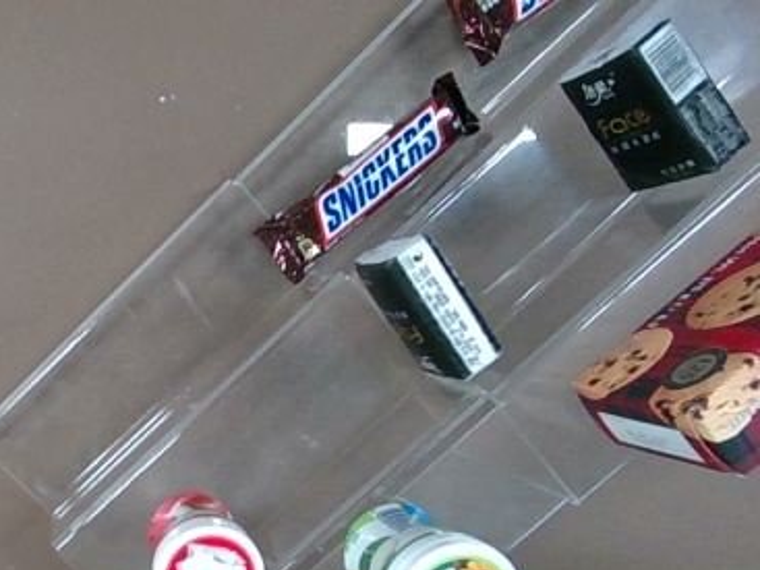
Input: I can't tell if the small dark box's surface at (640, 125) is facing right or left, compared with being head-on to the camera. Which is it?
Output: left
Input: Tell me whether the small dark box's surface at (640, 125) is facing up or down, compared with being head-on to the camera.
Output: down
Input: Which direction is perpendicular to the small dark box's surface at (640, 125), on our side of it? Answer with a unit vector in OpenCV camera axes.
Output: x=-0.68, y=0.64, z=-0.36
